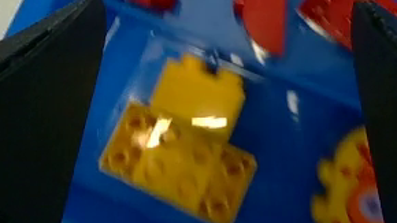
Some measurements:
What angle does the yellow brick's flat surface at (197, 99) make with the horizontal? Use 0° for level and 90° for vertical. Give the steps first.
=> Normal (right, down, forward): [-0.11, 0.01, -0.99]
Up: [-0.11, -0.03, -0.99]
Result: 2°
